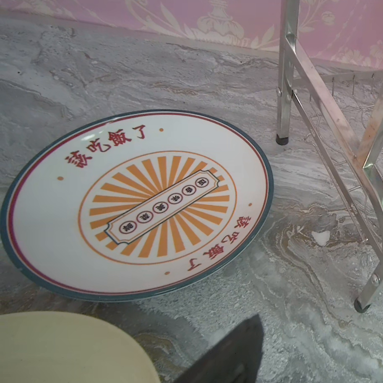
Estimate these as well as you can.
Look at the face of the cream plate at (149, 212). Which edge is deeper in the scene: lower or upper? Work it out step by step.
Normal (right, down, forward): [-0.14, -0.55, -0.82]
Result: The upper edge

